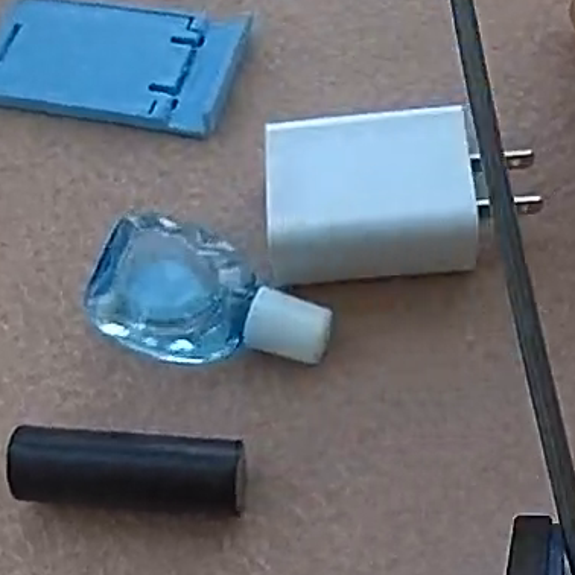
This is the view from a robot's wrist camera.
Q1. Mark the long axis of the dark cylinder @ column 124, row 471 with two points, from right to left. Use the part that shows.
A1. column 244, row 479 and column 6, row 461

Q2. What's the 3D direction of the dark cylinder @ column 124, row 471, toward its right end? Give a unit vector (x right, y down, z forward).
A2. (0.99, 0.05, -0.10)

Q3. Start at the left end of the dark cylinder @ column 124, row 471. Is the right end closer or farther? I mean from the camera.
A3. closer

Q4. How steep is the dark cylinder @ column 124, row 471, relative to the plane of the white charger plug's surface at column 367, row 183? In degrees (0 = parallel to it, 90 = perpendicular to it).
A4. 3°

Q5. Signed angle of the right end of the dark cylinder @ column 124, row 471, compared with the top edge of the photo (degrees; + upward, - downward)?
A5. -4

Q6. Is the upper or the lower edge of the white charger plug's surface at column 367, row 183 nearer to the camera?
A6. the lower edge

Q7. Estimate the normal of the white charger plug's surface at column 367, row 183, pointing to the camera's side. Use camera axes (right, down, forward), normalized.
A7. (-0.12, -0.43, -0.89)

